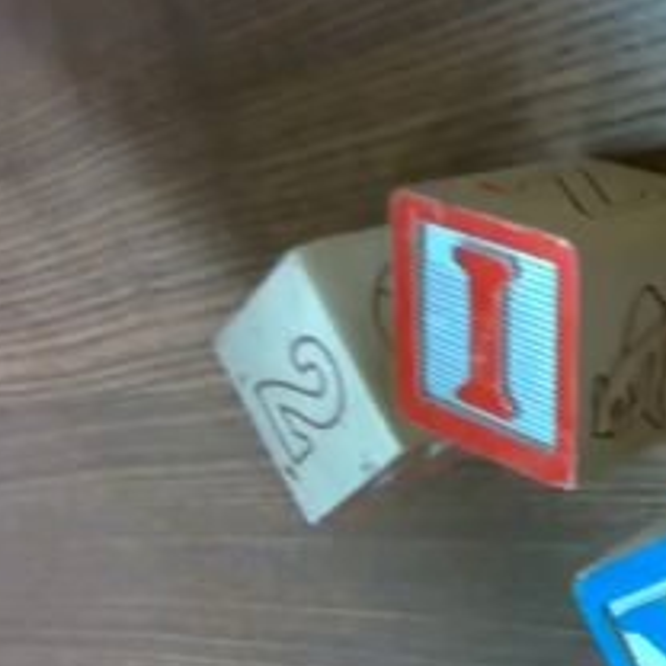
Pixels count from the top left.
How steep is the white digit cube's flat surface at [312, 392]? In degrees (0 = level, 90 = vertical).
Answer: 1°
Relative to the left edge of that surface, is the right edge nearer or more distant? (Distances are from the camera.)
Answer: nearer
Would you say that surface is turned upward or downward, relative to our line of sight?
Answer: down
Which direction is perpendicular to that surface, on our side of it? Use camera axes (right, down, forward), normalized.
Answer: (-0.83, 0.26, -0.50)
